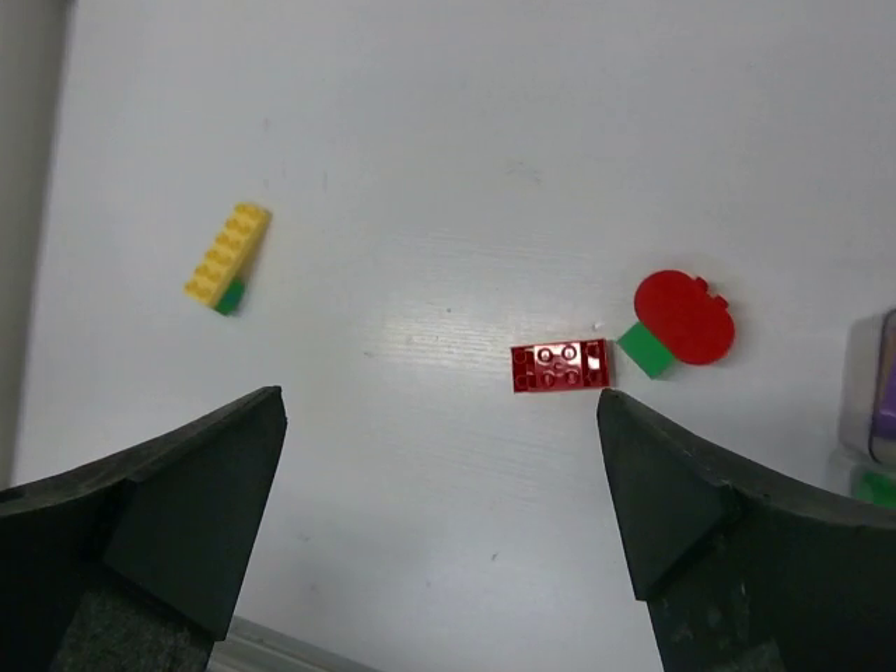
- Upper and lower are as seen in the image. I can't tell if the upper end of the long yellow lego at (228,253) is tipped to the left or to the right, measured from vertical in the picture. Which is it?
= Right.
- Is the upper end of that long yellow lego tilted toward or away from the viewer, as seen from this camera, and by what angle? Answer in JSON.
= {"direction": "away", "degrees": 5}
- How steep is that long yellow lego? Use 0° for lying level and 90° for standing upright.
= 16°.
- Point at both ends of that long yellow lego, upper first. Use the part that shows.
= (259,205) and (198,301)
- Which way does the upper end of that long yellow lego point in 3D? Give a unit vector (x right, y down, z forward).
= (0.47, -0.87, 0.15)
